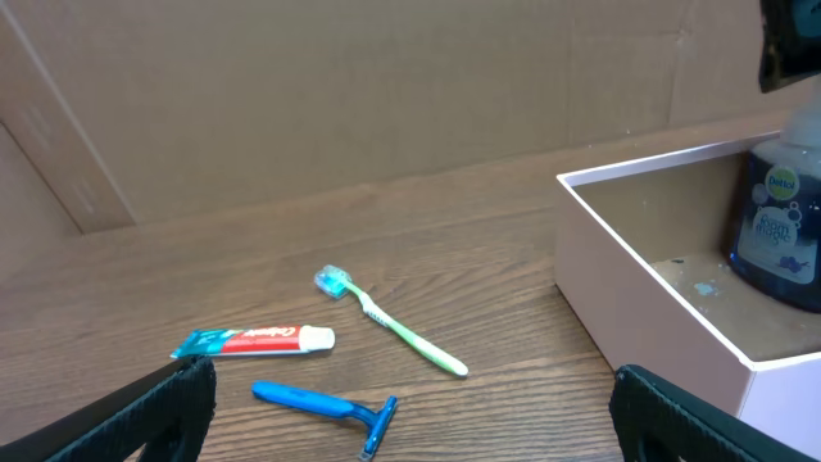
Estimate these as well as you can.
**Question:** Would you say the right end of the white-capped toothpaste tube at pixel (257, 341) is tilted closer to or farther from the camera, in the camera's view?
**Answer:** closer to the camera

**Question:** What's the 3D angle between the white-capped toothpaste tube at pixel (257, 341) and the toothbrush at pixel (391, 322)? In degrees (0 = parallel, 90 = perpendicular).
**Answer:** 40°

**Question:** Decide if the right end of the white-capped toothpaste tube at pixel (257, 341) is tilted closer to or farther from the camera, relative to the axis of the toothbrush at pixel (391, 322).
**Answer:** farther from the camera

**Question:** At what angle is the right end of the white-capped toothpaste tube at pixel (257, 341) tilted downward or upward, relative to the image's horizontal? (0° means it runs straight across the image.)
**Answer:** 2° upward

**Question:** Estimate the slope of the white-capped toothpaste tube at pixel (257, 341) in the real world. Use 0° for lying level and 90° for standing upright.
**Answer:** 3°

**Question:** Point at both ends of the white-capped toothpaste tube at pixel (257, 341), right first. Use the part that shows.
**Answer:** (334, 339) and (172, 344)

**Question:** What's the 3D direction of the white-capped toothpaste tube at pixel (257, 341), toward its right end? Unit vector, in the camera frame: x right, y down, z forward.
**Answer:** (0.96, -0.10, -0.26)

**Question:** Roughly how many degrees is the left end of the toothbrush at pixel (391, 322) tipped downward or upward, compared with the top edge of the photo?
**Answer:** 37° upward

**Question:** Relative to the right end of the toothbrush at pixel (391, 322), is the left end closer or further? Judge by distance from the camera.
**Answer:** further

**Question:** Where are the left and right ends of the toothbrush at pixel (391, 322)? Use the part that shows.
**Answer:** (320, 268) and (465, 378)

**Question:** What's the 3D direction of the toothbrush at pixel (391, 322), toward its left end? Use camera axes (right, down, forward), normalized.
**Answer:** (-0.63, -0.30, 0.72)

